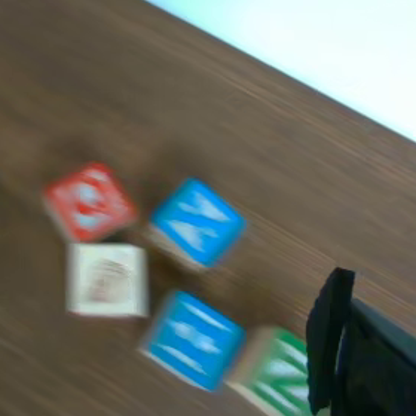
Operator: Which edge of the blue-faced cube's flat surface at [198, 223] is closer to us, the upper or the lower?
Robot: Lower
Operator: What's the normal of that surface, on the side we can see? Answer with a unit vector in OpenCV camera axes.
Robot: x=0.28, y=-0.25, z=-0.93
